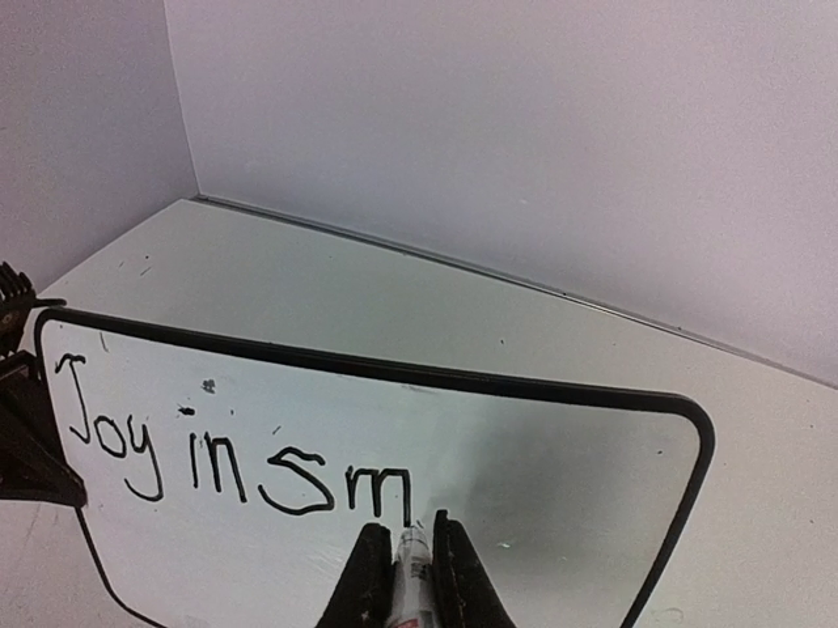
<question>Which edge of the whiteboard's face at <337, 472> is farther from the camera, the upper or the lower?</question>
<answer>The lower edge</answer>
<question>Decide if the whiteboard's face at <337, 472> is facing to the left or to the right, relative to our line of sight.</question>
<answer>To the left</answer>
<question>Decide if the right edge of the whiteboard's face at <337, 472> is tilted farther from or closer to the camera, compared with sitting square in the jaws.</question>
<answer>Closer to the camera</answer>
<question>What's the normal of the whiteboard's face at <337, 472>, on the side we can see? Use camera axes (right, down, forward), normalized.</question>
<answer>x=-0.15, y=0.20, z=-0.97</answer>
